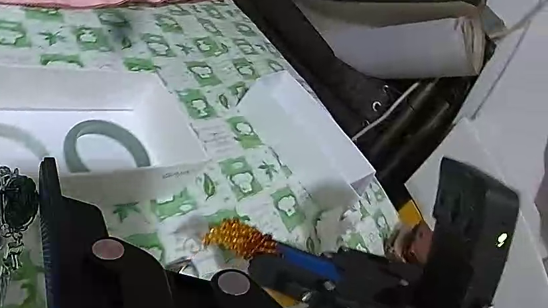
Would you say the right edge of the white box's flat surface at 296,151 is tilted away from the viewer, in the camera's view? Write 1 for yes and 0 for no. 0
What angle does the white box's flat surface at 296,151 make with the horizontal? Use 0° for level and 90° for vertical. 89 degrees
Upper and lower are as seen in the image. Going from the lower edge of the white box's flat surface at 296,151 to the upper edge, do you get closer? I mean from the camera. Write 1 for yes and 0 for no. 1
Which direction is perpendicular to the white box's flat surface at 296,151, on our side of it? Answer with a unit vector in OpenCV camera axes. x=-0.41, y=0.26, z=-0.87
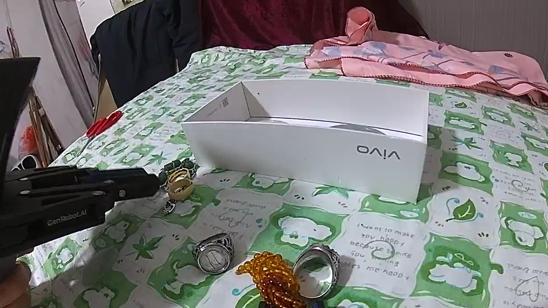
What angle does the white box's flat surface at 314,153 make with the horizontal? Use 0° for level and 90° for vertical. 89 degrees
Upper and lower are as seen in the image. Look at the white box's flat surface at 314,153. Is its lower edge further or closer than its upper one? further
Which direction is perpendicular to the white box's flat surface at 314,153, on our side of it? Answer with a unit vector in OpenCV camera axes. x=-0.46, y=0.53, z=-0.71
